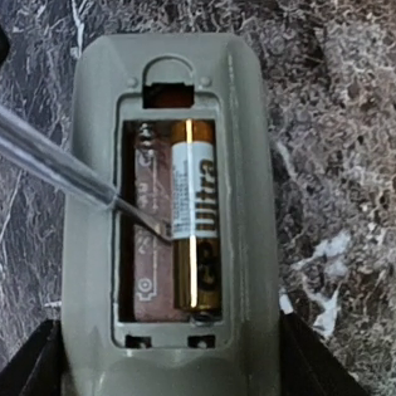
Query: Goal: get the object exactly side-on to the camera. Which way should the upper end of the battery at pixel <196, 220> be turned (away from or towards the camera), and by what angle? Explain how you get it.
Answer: Ends: upper <190, 120>; lower <200, 320>
Axis, lower to upper (right, down, forward): [-0.05, -0.98, 0.18]
Result: turn it 8° towards the camera
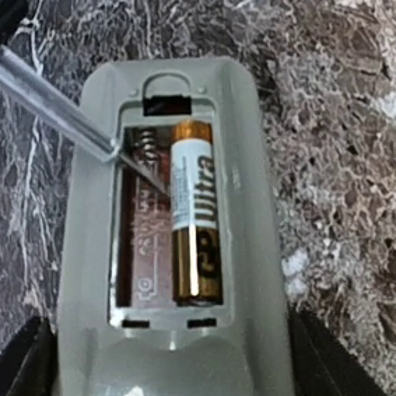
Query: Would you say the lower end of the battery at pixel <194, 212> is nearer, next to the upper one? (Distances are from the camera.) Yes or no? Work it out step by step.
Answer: Ends: lower <197, 304>; upper <190, 119>
Axis, upper to lower (right, down, forward): [0.04, 0.91, -0.42]
Result: yes
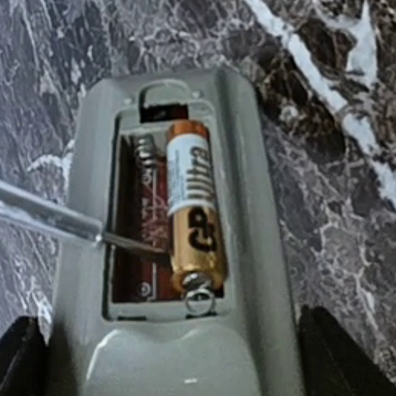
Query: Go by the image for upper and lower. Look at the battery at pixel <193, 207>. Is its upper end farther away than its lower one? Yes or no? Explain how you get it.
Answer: Ends: upper <184, 119>; lower <201, 296>
Axis, lower to upper (right, down, forward): [-0.09, -0.84, 0.54]
Result: yes
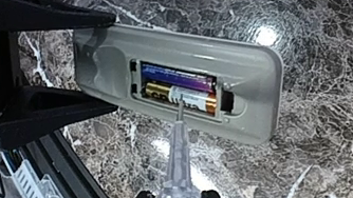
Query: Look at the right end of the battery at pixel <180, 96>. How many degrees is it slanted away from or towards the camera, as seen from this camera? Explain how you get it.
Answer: Ends: right <217, 103>; left <144, 87>
Axis, left to right (right, down, forward): [0.85, 0.19, -0.50]
Result: 30° towards
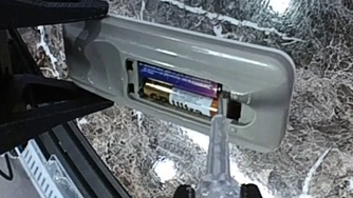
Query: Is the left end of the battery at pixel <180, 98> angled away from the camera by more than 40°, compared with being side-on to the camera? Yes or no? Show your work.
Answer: Ends: left <142, 85>; right <218, 110>
Axis, right to left (right, down, forward): [-0.85, -0.29, 0.44]
Result: no
